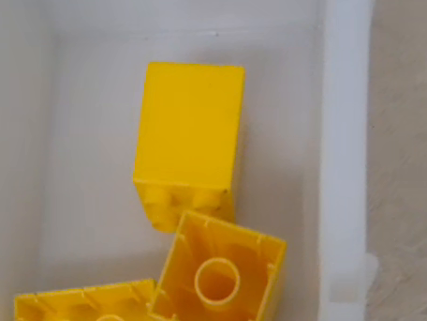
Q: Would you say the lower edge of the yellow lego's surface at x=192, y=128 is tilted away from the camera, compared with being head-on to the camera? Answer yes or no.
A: No
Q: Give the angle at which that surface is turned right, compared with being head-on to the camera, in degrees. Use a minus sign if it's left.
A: -8
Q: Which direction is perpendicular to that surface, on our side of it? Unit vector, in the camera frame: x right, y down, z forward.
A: x=-0.09, y=-0.43, z=-0.90
